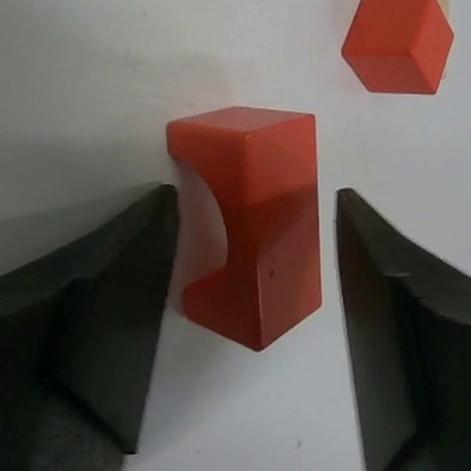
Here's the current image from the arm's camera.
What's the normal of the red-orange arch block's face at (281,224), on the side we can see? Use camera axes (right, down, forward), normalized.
(0.74, 0.20, -0.65)

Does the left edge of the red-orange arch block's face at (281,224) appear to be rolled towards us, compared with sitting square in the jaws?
yes

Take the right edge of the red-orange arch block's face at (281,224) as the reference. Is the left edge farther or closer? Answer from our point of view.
closer

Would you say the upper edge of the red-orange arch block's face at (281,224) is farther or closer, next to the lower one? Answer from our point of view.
closer

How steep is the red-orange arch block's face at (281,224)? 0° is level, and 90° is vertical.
1°

